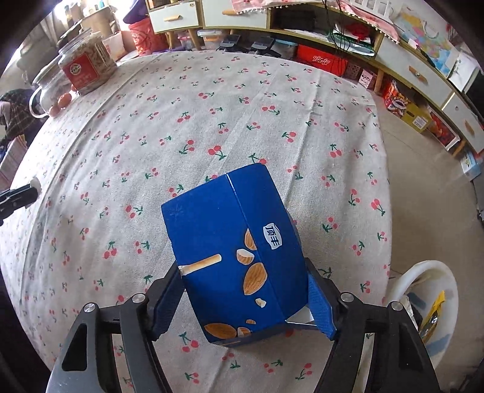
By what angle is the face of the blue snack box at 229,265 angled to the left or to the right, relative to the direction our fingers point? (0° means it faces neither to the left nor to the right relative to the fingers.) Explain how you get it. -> Normal (right, down, forward): (-0.18, -0.26, -0.95)
Fingers: (0.00, -0.17, 0.99)
Result: Left by 11°
